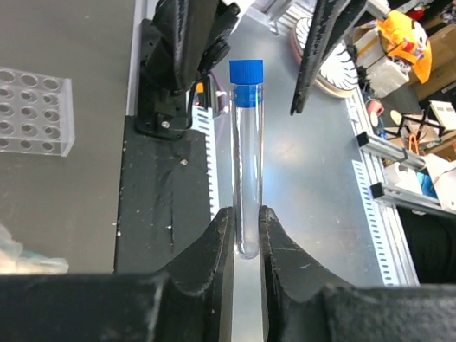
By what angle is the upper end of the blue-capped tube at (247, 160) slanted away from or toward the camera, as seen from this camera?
toward by 19 deg

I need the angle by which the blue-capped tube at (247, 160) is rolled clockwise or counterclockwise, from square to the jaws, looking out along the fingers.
counterclockwise by 1 deg

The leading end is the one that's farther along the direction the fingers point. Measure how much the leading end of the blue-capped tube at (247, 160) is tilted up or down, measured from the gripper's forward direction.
up by 60 deg

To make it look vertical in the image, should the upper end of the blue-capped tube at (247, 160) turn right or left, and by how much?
turn it right by 1 deg

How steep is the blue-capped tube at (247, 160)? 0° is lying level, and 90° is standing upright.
37 deg

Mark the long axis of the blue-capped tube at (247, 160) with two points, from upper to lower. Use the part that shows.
(245, 60) and (249, 258)

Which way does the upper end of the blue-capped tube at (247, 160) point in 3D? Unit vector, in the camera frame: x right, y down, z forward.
x=-0.04, y=-0.94, z=-0.33

